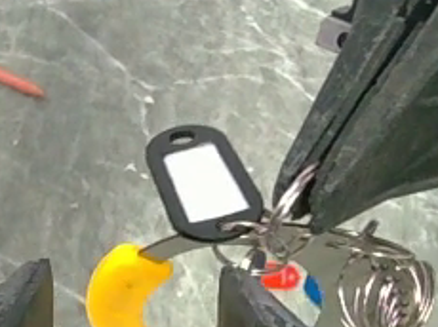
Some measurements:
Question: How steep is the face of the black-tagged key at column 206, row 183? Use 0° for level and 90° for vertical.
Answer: 22°

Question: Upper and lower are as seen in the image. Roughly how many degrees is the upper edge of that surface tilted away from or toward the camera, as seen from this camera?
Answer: away by 48°

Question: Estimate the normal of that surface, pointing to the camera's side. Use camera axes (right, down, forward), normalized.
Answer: [-0.23, -0.74, -0.64]

